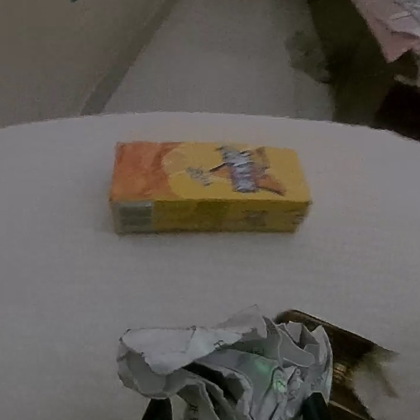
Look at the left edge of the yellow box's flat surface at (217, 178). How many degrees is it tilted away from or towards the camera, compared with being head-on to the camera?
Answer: towards by 10°
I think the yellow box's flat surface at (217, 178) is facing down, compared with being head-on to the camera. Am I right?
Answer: no
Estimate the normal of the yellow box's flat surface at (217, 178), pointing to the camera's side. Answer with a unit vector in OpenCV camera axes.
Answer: x=0.11, y=-0.61, z=-0.78
